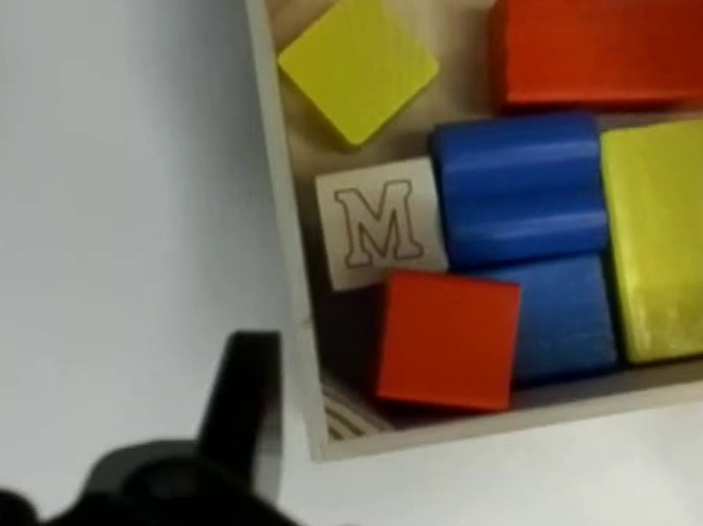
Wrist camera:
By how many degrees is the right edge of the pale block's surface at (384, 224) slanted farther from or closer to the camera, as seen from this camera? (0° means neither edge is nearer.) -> 4° farther.
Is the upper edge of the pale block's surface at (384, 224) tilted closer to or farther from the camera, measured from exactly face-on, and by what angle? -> 0°.
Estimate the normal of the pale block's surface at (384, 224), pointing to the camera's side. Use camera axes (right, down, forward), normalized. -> [0.03, 0.04, -1.00]
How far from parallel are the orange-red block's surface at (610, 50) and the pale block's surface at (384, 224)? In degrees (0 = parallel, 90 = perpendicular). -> 2°.
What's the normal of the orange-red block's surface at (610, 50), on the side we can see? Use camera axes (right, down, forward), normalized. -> [0.03, 0.08, -1.00]
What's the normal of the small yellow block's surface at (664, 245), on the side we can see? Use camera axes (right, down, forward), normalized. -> [0.04, -0.01, -1.00]
